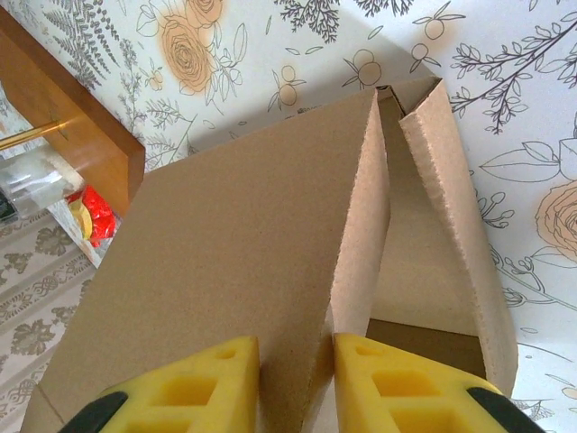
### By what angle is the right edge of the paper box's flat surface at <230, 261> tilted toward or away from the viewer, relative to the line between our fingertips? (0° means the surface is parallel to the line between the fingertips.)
Toward by 39 degrees

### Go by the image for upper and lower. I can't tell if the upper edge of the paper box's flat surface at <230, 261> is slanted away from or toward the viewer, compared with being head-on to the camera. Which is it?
Away

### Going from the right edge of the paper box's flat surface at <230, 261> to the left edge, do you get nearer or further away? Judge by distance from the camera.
Further away

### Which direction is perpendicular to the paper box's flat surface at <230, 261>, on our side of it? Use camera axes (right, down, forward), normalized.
(-0.64, -0.43, -0.63)

